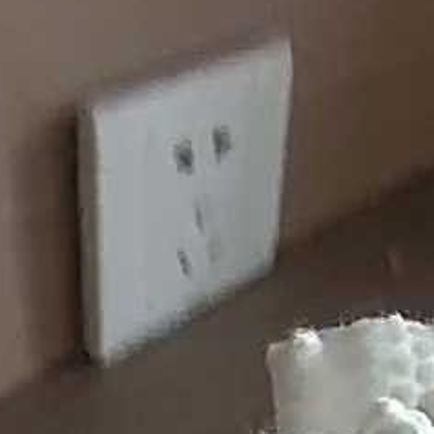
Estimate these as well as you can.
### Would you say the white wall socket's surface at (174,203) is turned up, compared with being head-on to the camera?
No.

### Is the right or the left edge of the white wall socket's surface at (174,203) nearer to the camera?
Left.

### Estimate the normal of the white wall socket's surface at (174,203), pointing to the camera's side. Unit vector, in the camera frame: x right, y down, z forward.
x=0.74, y=0.33, z=-0.59

